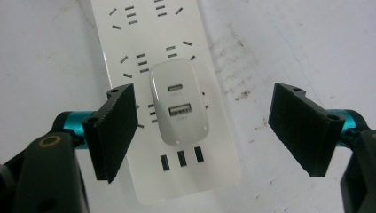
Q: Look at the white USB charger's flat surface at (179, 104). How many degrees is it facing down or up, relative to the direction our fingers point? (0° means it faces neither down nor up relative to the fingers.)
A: up by 21°
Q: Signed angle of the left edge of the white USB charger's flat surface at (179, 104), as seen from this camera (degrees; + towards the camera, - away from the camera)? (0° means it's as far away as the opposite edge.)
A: -4
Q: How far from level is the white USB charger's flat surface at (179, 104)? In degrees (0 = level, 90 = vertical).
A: 0°
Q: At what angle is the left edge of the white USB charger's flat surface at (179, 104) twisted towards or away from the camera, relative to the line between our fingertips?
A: away from the camera by 2°
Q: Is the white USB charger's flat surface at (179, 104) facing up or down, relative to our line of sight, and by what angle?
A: up by 4°
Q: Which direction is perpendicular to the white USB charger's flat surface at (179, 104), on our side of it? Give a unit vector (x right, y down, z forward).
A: (-0.02, -0.06, -1.00)
